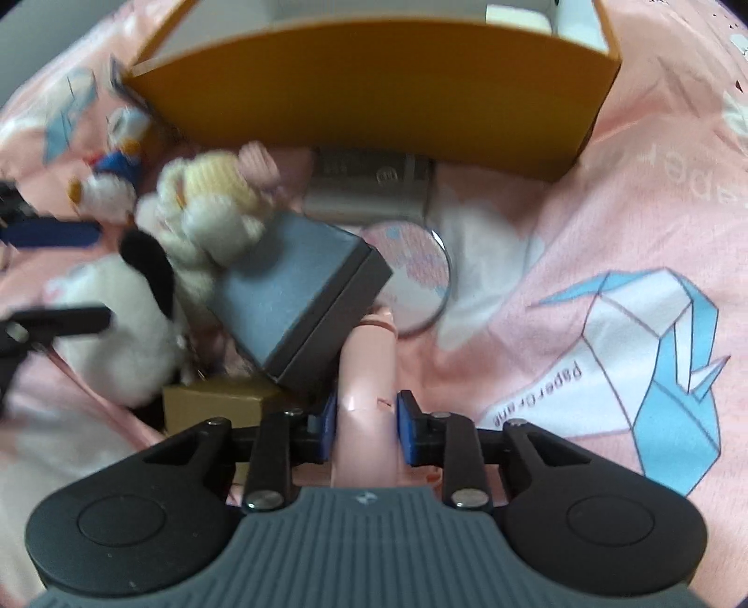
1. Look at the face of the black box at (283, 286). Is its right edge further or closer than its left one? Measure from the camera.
closer
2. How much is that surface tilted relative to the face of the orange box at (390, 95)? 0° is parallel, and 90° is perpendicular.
80 deg
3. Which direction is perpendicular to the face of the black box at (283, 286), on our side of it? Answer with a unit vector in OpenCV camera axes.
(-0.38, -0.40, -0.83)
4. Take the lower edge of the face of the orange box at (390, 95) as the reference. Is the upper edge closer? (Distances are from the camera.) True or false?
true
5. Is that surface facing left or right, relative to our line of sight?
left
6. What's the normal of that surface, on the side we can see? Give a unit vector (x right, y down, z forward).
(-0.23, 0.96, -0.15)
